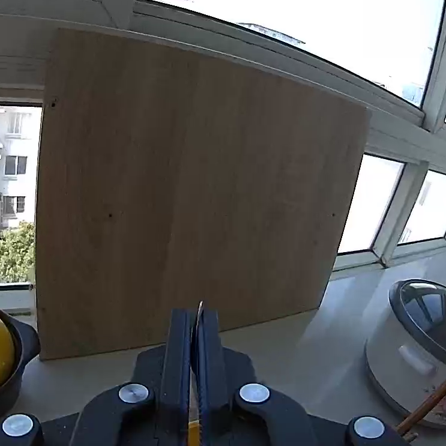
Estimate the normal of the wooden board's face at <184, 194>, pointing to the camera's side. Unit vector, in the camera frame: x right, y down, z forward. x=0.56, y=0.34, z=-0.76
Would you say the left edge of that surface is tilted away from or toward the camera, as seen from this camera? Toward
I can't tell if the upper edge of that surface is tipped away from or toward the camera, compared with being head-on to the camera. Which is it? Toward
